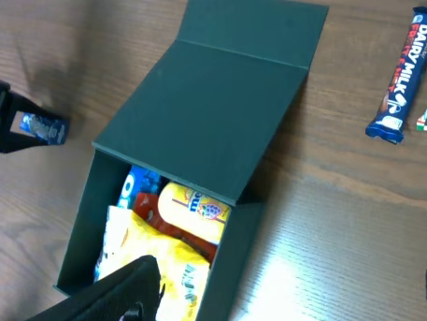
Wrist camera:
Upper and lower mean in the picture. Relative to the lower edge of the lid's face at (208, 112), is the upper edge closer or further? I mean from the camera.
further
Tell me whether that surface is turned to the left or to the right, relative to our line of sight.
left
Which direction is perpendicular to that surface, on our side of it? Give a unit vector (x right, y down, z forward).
(-0.34, -0.48, -0.81)
